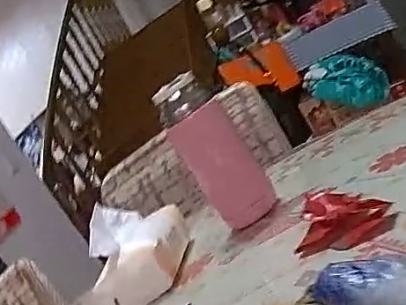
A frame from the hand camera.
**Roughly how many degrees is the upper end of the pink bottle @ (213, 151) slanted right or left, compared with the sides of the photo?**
33 deg left

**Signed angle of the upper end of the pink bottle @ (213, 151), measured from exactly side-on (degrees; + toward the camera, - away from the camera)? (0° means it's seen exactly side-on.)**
5

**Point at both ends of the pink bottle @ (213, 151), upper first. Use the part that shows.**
(169, 82) and (258, 220)

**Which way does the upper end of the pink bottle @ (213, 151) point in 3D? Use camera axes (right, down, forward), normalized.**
[-0.56, -0.82, -0.08]

